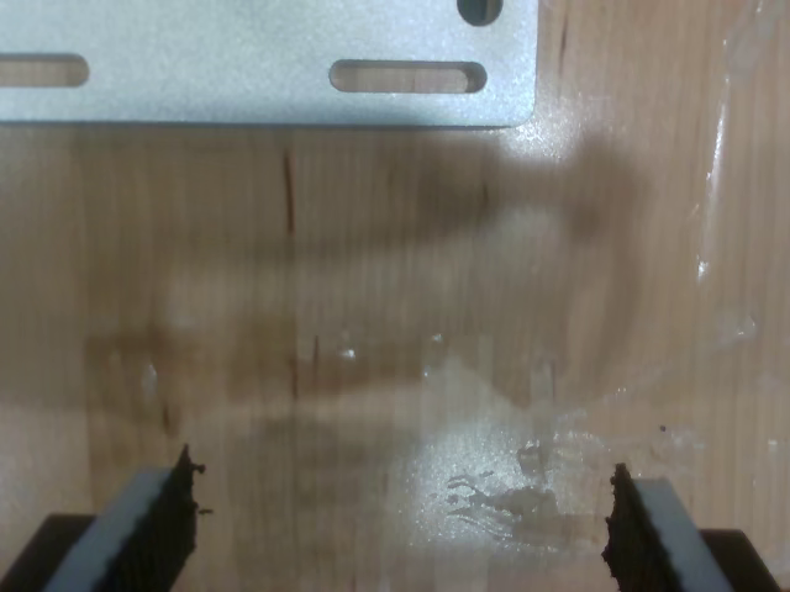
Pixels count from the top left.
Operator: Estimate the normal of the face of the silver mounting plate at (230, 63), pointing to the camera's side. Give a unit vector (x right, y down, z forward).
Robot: x=0.11, y=0.19, z=-0.98
